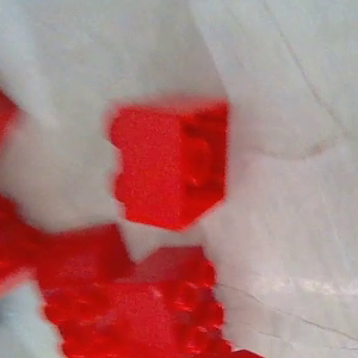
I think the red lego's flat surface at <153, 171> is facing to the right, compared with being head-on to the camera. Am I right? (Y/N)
N
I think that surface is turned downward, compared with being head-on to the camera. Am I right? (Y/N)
Y
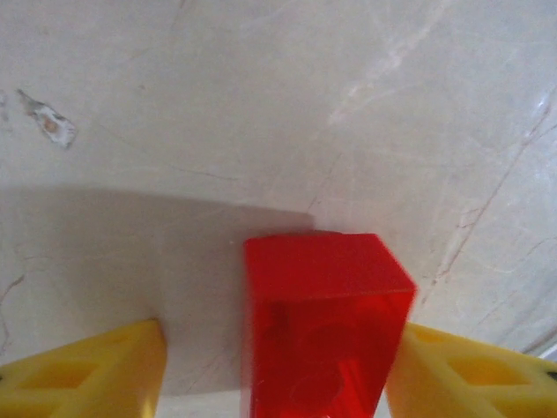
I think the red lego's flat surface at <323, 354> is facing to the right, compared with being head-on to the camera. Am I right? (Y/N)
Y
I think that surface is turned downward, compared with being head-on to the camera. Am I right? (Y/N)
Y
